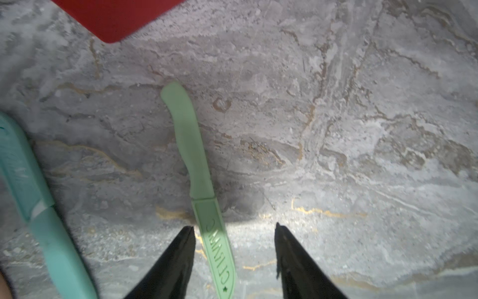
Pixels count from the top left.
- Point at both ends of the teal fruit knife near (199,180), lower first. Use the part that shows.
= (230,298) and (174,81)
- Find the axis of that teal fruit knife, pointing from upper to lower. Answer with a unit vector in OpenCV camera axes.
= x=0.26, y=0.96, z=0.07
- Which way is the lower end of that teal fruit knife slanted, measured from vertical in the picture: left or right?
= right
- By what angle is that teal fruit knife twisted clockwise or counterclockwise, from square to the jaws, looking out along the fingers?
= 16° counterclockwise
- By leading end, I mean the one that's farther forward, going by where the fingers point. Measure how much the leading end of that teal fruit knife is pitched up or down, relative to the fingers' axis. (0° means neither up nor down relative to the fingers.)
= 64° up
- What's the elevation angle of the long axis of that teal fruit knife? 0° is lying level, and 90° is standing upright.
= 1°
